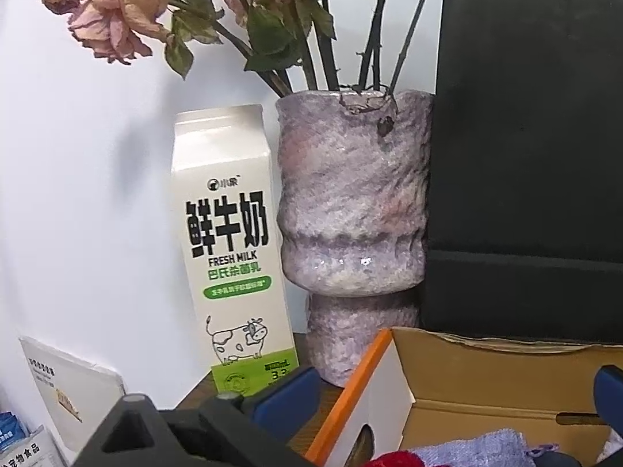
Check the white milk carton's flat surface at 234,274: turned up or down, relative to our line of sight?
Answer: down
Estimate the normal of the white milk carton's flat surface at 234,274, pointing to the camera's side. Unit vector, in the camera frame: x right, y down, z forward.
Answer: x=0.19, y=0.22, z=-0.96
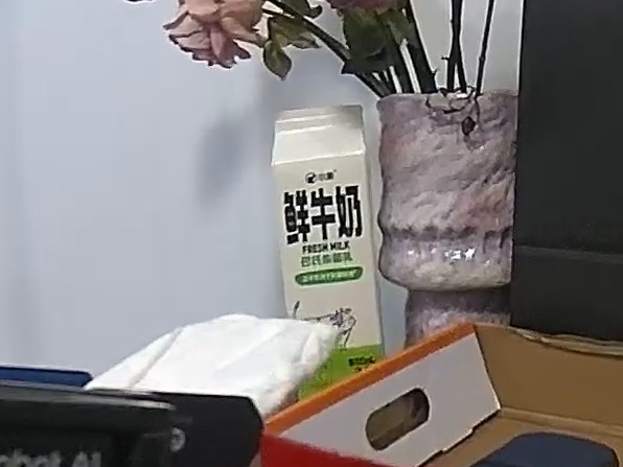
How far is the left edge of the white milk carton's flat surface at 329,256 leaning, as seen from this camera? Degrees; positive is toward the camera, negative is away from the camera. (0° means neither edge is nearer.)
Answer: -3
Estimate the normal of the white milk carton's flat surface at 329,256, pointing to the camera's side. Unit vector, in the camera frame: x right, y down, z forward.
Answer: x=-0.08, y=0.12, z=-0.99
